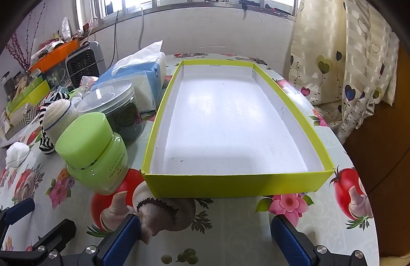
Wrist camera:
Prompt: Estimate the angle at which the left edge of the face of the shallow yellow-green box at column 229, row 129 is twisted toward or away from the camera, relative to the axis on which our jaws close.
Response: 1 degree away.

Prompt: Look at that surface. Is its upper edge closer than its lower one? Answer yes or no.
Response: No.

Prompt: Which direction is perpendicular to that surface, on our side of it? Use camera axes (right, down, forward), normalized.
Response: (0.00, -0.76, -0.65)

